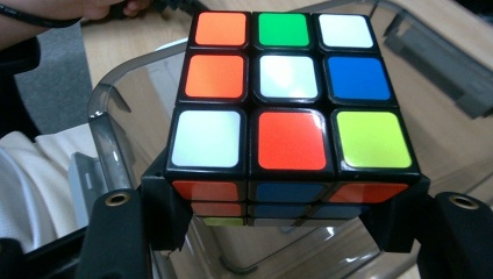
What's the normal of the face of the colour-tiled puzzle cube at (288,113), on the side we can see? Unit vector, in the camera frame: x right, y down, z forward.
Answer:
x=-0.01, y=-0.44, z=-0.90
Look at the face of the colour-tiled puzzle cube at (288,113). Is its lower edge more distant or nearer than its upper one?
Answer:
nearer
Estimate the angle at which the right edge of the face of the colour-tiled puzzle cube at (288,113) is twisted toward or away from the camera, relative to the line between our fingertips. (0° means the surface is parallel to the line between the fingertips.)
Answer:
toward the camera by 1°
